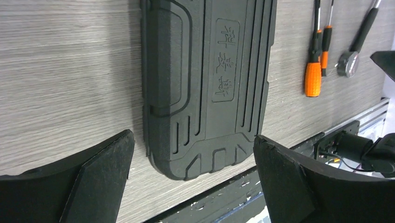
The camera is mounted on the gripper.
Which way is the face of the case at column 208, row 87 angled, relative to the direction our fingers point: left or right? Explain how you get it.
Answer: Normal (right, down, forward): x=0.51, y=0.22, z=-0.83
Fingers: x=0.00, y=-0.76, z=0.65
Result: right
